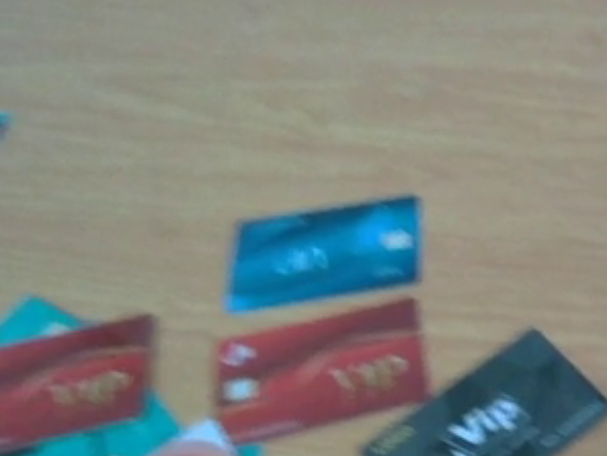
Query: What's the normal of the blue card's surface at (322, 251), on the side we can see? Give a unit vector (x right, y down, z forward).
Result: (-0.36, -0.65, -0.67)
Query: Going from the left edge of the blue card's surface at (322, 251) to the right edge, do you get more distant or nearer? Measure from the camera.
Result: Nearer.
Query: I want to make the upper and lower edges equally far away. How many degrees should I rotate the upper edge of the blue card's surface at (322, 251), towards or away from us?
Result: Turn it 42 degrees towards us.
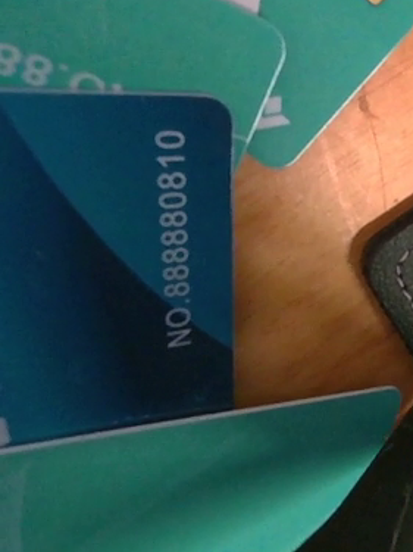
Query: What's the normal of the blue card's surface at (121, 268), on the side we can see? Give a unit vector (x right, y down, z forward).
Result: (0.21, 0.49, -0.84)
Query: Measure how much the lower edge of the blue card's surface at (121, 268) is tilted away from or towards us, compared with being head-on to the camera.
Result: 29 degrees away from us.
